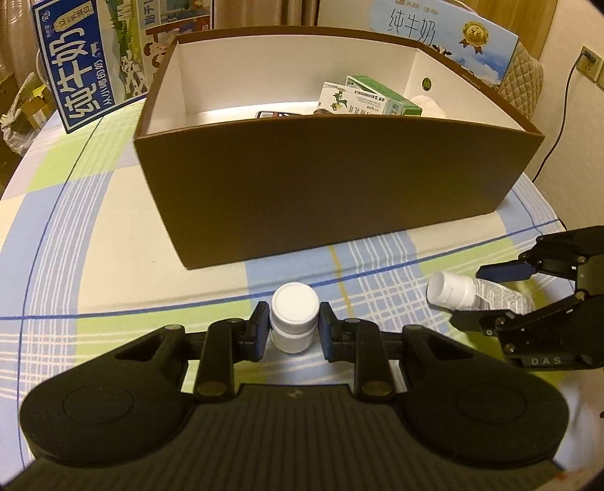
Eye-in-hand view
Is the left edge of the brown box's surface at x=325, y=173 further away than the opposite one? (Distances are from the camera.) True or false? false
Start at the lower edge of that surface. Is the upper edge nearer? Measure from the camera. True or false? true
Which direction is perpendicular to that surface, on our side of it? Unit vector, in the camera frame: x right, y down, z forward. x=0.27, y=0.81, z=-0.52
